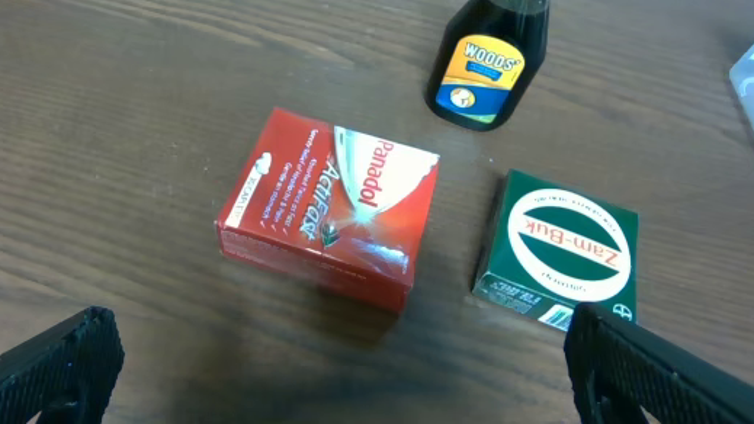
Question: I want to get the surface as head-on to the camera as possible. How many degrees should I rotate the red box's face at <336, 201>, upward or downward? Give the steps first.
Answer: Normal (right, down, forward): [0.17, -0.47, -0.87]
Result: turn it 29° down

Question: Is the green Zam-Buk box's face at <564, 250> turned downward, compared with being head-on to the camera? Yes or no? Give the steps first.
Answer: Normal (right, down, forward): [0.14, -0.50, -0.86]
Result: no

